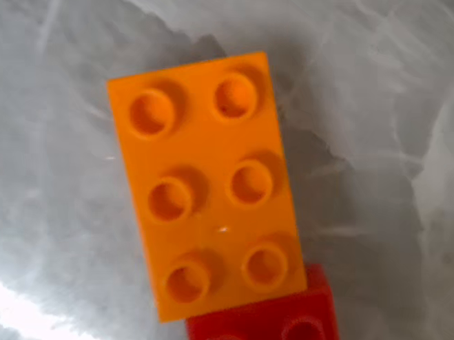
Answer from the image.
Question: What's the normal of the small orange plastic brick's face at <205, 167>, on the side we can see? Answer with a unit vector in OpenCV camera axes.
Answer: (-0.04, 0.10, -0.99)

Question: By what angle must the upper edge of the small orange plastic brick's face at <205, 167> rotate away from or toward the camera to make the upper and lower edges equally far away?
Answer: turn it 5 deg away from the camera

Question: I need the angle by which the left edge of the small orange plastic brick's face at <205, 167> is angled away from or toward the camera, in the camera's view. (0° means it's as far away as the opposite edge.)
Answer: 5 deg away

